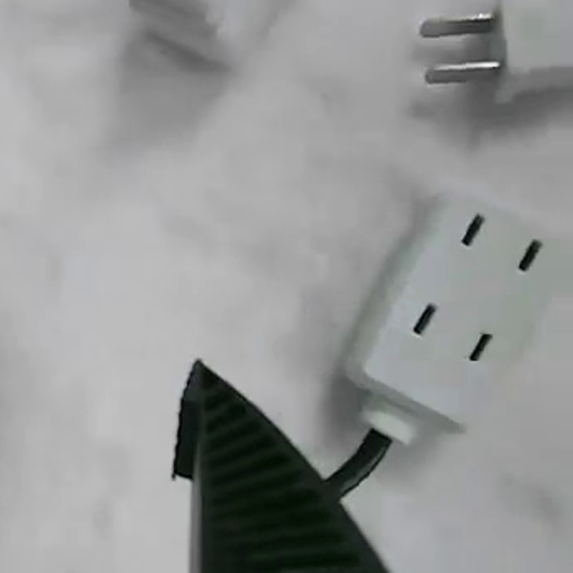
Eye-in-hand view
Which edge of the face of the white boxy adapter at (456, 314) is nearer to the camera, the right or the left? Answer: the left edge
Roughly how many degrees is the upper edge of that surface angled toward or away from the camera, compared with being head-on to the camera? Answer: away from the camera by 1°
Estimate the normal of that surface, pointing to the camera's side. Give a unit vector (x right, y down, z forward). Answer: x=0.12, y=-0.04, z=-0.99
